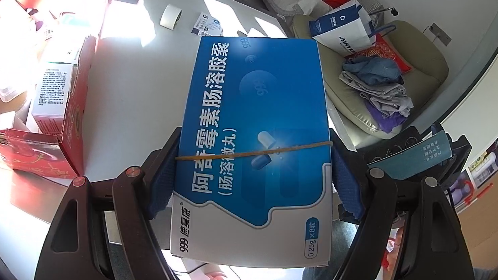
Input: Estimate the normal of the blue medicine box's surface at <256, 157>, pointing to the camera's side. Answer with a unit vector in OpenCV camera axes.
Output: (-0.01, -0.23, -0.97)
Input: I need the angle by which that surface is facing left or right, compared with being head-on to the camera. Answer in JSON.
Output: {"direction": "right", "degrees": 2}
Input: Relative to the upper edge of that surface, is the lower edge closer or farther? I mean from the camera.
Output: Closer.
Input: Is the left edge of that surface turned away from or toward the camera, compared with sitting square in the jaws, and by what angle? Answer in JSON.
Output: {"direction": "none", "degrees": 0}
